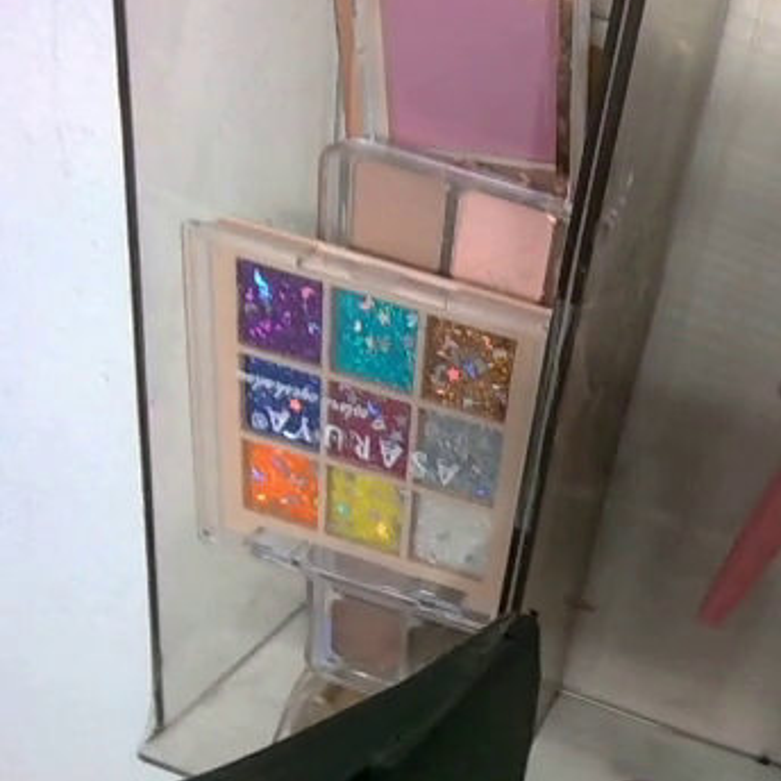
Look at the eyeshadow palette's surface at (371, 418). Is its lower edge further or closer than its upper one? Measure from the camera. Further.
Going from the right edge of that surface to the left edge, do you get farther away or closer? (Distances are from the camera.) Farther away.
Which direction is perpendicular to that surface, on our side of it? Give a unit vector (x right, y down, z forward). x=-0.45, y=0.34, z=-0.82
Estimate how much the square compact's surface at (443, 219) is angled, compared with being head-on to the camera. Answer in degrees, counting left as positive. 22
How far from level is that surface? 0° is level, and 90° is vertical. 19 deg.
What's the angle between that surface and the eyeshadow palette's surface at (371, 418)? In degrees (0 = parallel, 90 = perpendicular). 19 deg.
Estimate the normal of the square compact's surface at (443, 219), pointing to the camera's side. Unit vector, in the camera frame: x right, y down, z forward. x=-0.43, y=0.02, z=-0.90
